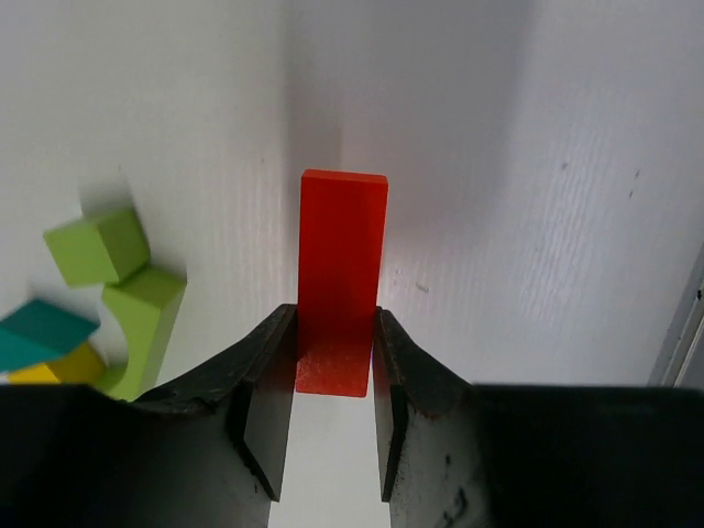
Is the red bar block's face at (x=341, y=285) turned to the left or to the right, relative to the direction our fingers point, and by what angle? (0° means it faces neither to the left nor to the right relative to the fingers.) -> To the left by 4°.
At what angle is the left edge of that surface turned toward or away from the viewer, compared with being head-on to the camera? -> Away from the viewer by 5°.
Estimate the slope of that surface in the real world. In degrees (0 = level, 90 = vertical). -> 4°.
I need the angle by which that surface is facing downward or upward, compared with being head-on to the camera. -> Downward by 23°.
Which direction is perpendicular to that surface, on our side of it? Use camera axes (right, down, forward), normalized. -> x=-0.06, y=0.34, z=-0.94
